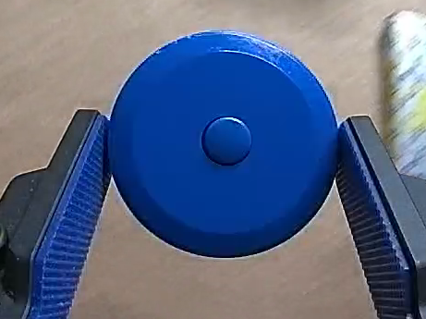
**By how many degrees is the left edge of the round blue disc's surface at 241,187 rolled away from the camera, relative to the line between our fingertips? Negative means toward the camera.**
-3

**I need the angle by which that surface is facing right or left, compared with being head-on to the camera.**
6 degrees right

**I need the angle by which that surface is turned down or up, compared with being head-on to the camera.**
0 degrees

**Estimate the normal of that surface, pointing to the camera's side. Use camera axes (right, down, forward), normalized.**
x=0.05, y=-0.05, z=-1.00

